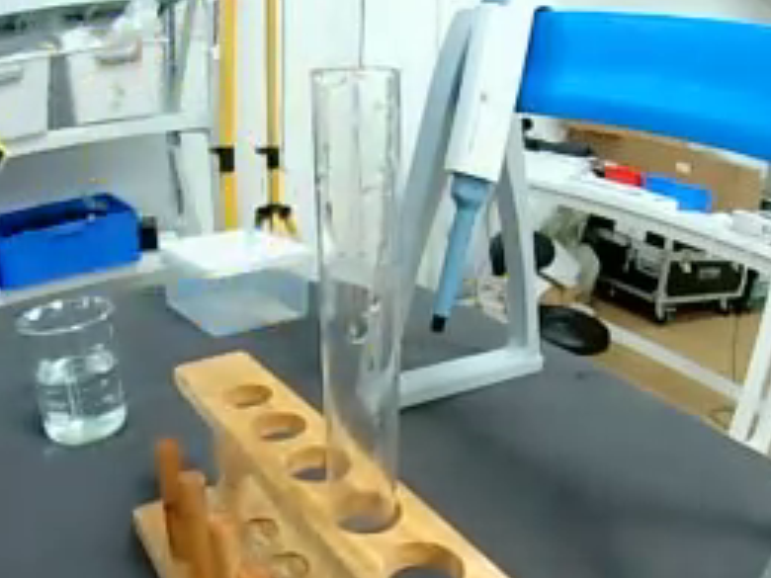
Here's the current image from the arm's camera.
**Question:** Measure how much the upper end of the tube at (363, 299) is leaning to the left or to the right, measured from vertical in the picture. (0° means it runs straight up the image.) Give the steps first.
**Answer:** Ends: upper (356, 69); lower (367, 532)
Result: left by 1 deg

